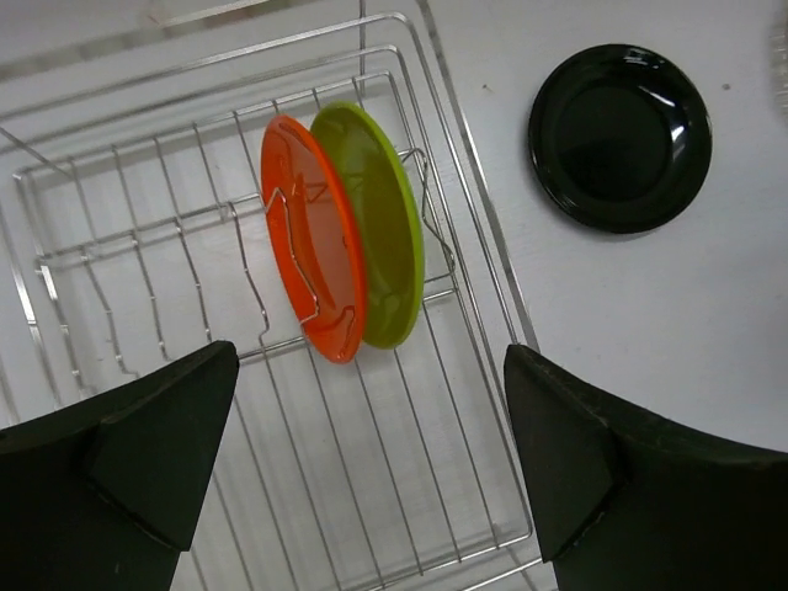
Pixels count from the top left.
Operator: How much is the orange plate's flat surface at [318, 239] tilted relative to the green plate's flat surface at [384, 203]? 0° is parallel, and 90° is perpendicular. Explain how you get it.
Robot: Normal (right, down, forward): [-0.87, 0.28, -0.42]
Other normal: [-0.86, 0.23, -0.46]
Result: 4 deg.
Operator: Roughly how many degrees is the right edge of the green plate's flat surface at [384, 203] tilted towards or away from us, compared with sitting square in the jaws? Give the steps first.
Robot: Normal (right, down, forward): [-0.86, 0.23, -0.46]
Line between the fingertips: [1.00, 0.00, 0.01]
Result: Towards by 60 deg.
